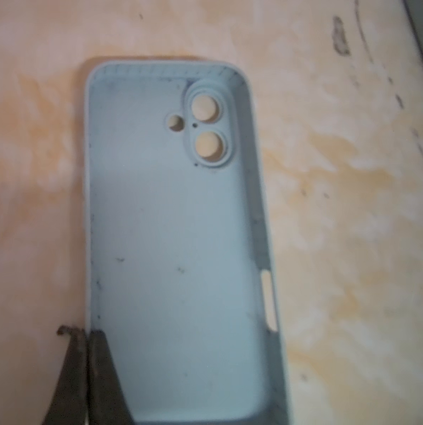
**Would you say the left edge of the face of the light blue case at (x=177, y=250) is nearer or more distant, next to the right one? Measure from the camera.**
nearer

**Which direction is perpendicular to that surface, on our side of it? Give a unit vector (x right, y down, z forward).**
(0.54, -0.11, -0.84)

